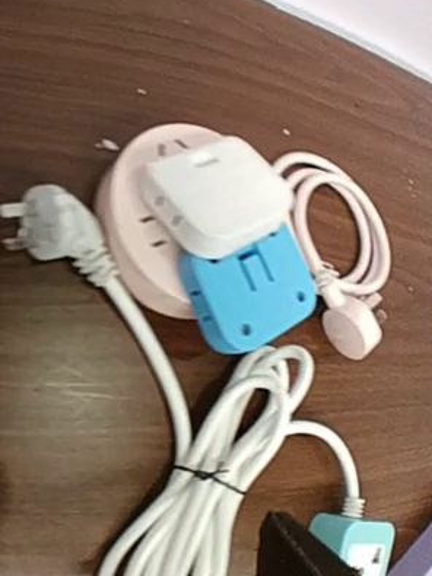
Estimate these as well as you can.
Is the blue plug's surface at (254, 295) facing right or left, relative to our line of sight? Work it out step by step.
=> Normal (right, down, forward): (0.53, -0.20, -0.83)
Result: right
